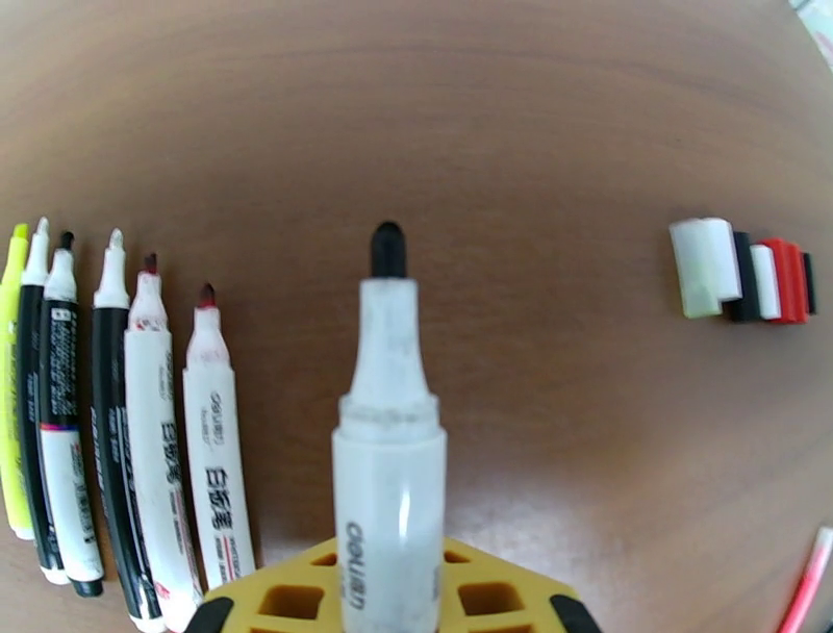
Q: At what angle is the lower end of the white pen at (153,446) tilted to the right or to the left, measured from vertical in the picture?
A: to the right by 6°
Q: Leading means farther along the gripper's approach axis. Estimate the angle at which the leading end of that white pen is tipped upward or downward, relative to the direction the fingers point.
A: upward by 56°
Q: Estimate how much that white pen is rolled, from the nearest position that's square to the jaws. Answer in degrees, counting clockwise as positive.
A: -5
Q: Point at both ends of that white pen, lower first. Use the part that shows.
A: (190,631) and (149,254)
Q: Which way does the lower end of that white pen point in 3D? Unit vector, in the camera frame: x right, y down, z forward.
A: [0.08, 0.99, -0.15]
